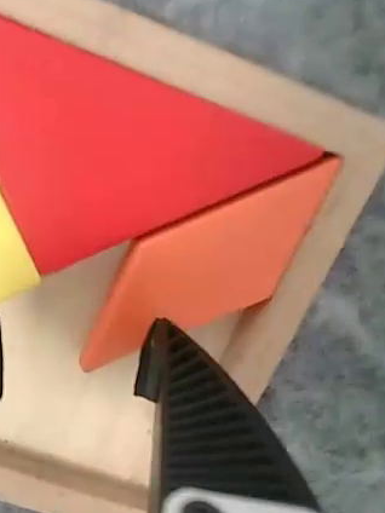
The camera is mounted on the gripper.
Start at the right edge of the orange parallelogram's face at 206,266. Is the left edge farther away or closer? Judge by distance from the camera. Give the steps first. Normal (right, down, forward): x=0.27, y=0.33, z=-0.91
Result: closer
